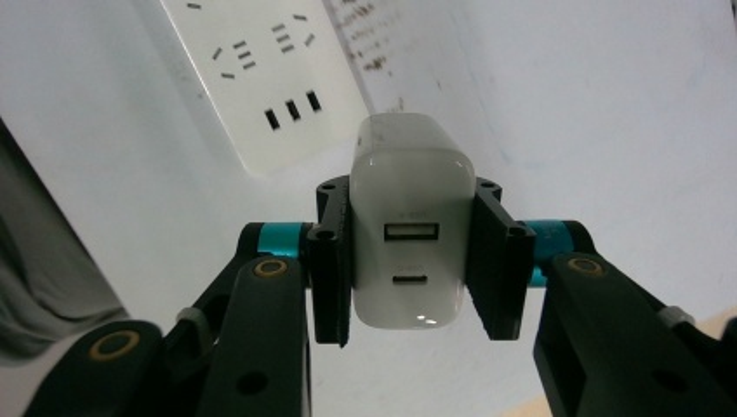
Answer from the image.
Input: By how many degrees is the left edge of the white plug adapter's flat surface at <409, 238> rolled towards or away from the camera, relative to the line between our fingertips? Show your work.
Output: Normal (right, down, forward): x=-0.01, y=0.34, z=-0.94
Line between the fingertips: x=1.00, y=0.01, z=0.01
Result: Away from the camera by 1 degree.
